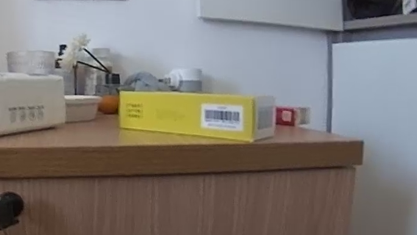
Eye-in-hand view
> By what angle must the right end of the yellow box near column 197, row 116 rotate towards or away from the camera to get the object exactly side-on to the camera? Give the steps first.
Ends: right column 276, row 123; left column 118, row 109
Axis, left to right (right, down, forward): (0.86, 0.07, -0.50)
Result: Turn it away from the camera by 33 degrees.
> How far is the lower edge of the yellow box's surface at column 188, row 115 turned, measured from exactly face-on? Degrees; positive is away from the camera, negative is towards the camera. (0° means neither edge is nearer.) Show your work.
Normal (right, down, forward): (-0.51, 0.02, -0.86)
Result: 1
